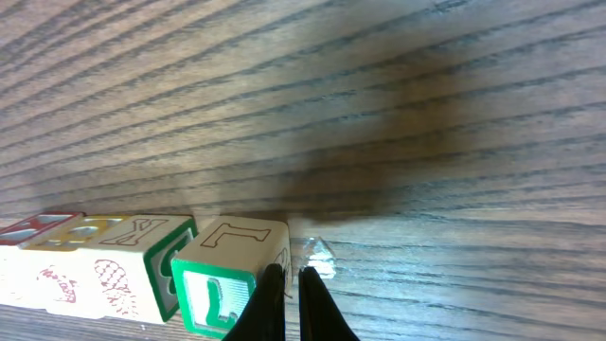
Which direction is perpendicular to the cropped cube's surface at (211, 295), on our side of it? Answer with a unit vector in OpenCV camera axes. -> x=-0.32, y=0.27, z=-0.91
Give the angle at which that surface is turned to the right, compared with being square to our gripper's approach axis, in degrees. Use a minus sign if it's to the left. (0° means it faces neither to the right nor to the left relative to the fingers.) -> -19
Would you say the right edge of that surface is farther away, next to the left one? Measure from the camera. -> no
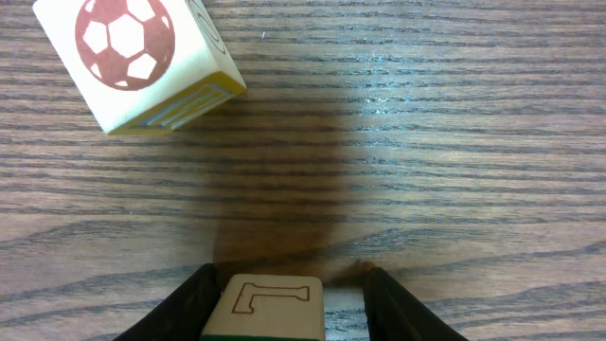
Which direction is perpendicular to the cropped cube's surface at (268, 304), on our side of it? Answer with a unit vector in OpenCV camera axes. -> x=0.01, y=-0.99, z=-0.11
